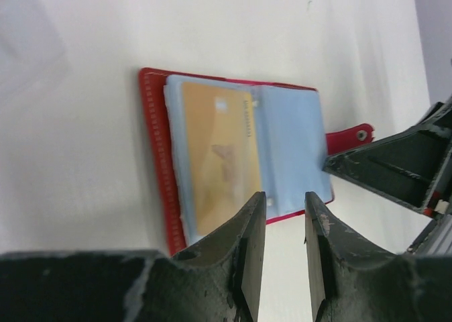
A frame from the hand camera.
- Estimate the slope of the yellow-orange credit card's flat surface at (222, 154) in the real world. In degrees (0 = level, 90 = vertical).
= 1 degree
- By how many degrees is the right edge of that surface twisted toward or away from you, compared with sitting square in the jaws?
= 49 degrees away
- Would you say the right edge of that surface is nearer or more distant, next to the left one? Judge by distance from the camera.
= more distant
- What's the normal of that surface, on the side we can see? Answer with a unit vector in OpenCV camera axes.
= (0.60, -0.07, -0.80)
